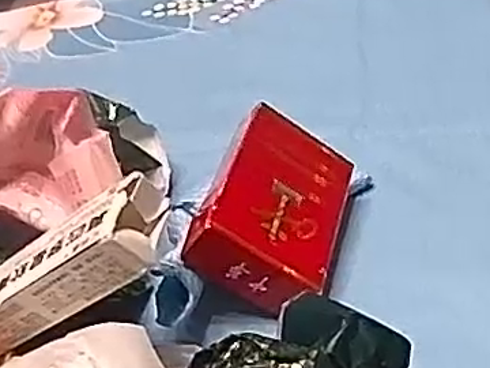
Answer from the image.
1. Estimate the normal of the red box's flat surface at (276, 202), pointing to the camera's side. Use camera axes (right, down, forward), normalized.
[0.49, -0.57, -0.65]
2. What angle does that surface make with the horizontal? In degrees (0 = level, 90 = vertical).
41 degrees
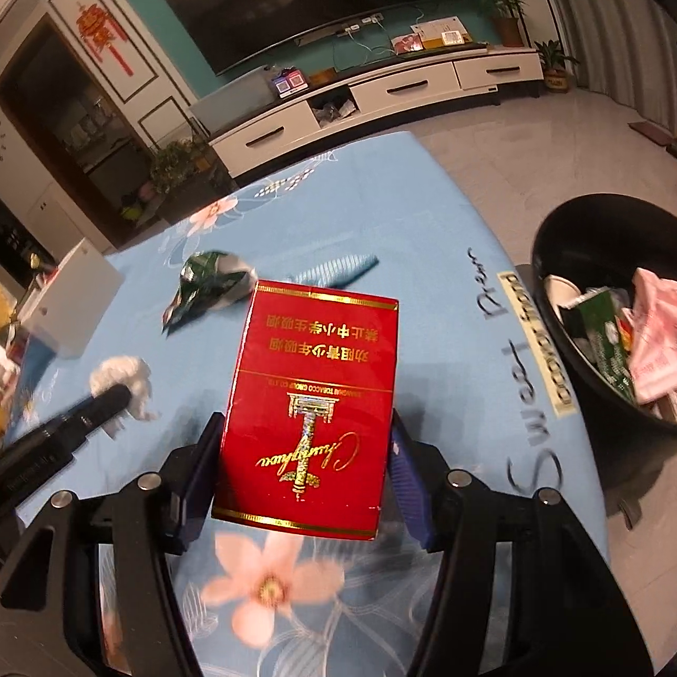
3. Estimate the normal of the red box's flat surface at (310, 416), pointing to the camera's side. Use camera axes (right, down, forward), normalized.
[0.07, -0.34, -0.94]
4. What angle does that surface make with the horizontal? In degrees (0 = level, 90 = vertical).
30 degrees
